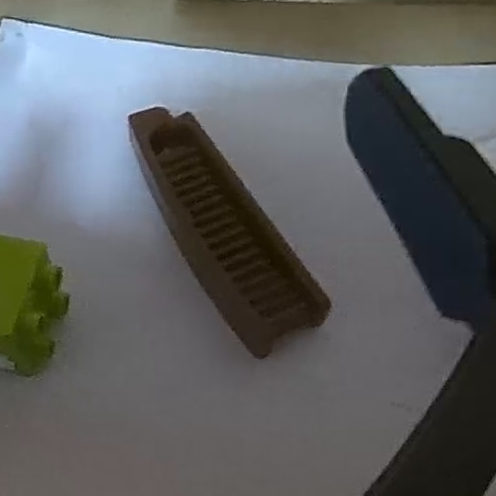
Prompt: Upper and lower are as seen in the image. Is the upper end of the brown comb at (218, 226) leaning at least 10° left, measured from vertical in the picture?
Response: Yes.

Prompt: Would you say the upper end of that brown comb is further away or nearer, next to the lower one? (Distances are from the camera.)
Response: Further away.

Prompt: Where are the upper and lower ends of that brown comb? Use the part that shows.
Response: (146, 105) and (292, 343)

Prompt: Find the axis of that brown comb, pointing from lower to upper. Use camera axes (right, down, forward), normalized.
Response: [-0.48, -0.77, 0.42]

